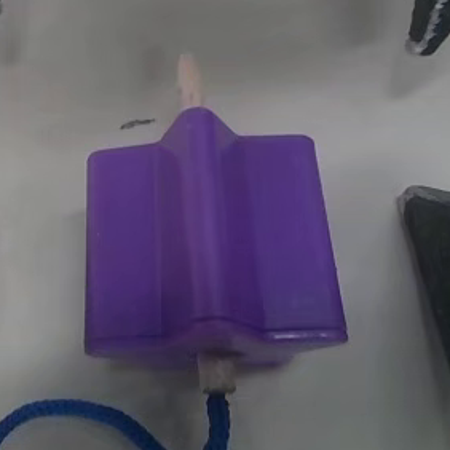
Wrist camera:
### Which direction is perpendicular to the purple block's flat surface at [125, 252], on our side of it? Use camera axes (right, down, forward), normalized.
x=-0.03, y=-0.37, z=-0.93

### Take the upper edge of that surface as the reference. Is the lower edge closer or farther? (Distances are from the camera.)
closer

